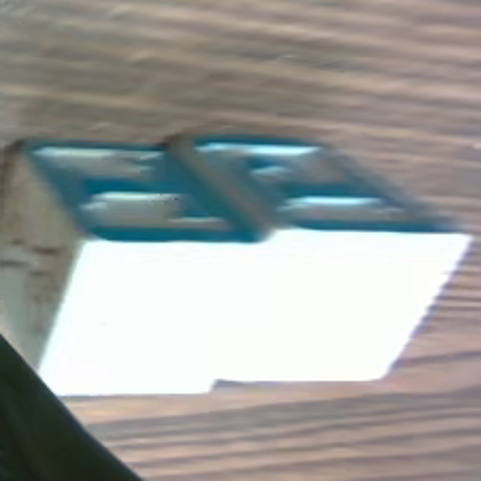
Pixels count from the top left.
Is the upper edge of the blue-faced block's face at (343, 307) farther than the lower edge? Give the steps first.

Normal (right, down, forward): [0.50, 0.58, -0.64]
Result: nope

